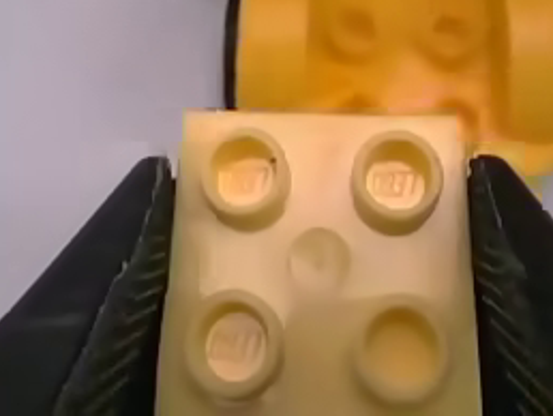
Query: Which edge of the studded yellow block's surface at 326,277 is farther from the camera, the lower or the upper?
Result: Upper.
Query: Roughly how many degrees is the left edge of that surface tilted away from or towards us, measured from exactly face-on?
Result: Away by 1 degree.
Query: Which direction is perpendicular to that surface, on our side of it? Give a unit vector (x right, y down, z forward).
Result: x=-0.07, y=-0.22, z=-0.97
